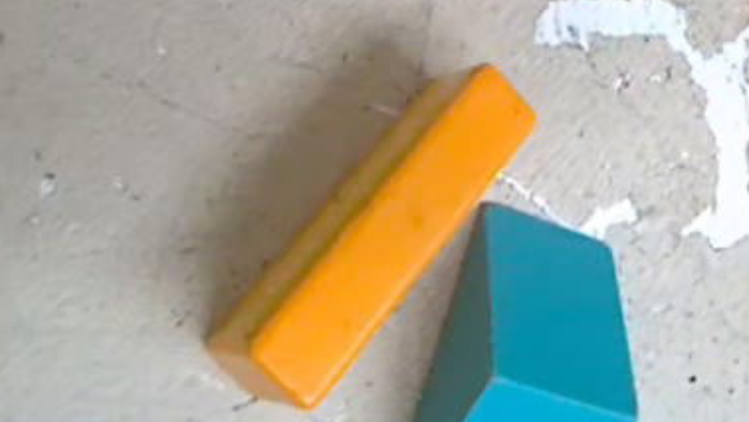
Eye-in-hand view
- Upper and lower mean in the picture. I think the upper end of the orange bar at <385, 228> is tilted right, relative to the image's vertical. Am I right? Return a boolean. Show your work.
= Ends: upper <507, 79>; lower <249, 393>
Result: true
